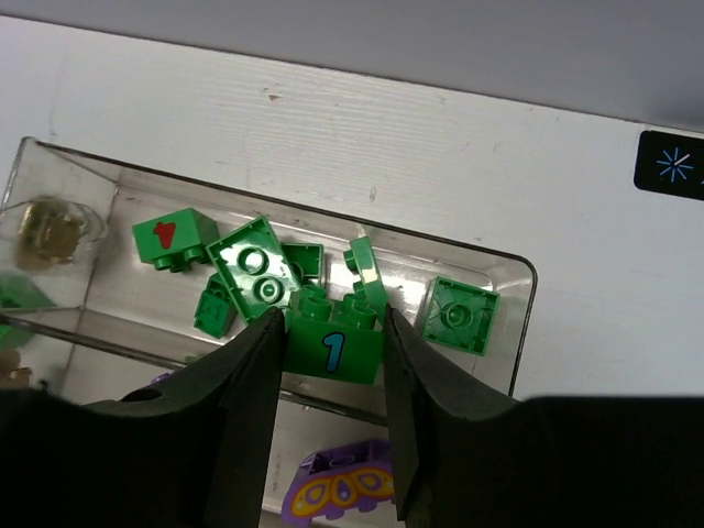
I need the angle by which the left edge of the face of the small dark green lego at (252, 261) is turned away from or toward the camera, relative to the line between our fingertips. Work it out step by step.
Normal (right, down, forward): [-0.05, -0.07, -1.00]
Line between the fingertips: [1.00, 0.01, 0.00]
Result: 3° away
